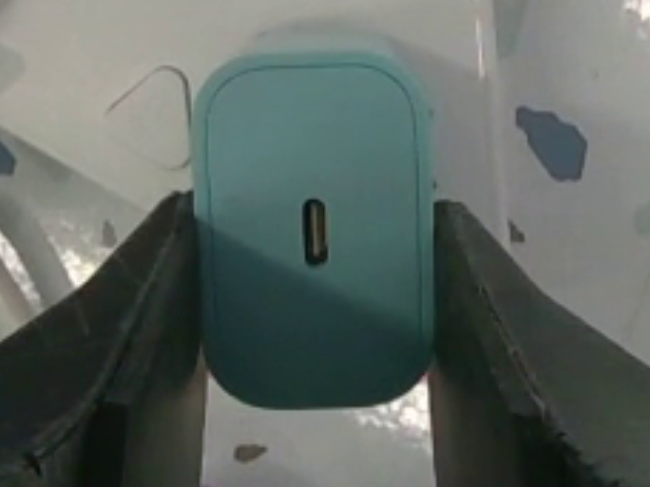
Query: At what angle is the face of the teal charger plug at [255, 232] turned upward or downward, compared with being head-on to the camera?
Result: 15 degrees down.
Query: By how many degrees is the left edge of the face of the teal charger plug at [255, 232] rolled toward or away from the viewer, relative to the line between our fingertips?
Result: 2 degrees away.
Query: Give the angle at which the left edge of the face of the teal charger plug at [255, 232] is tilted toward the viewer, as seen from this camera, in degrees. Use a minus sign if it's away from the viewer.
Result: -6
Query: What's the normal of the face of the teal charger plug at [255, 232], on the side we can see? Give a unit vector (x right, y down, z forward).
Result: (-0.03, 0.27, -0.96)
